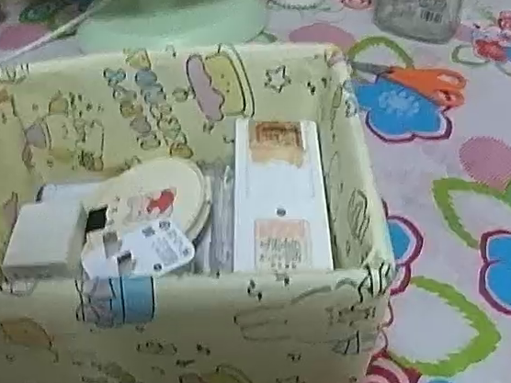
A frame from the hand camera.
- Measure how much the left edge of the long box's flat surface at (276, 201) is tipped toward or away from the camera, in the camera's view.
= Toward by 5 deg.
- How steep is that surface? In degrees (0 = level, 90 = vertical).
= 3 deg.
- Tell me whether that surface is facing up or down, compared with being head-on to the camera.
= Up.
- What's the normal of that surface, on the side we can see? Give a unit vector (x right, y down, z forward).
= x=0.04, y=-0.69, z=-0.72
